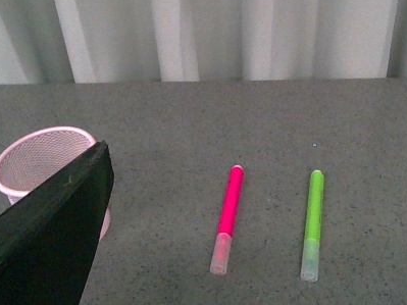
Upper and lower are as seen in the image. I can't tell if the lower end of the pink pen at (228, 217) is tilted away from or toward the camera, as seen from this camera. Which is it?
Toward
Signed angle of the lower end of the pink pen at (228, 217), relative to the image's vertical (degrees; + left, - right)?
12
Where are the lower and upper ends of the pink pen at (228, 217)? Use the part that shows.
(216, 274) and (239, 165)
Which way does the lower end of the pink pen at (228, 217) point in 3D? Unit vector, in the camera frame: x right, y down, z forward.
x=-0.22, y=0.69, z=-0.69
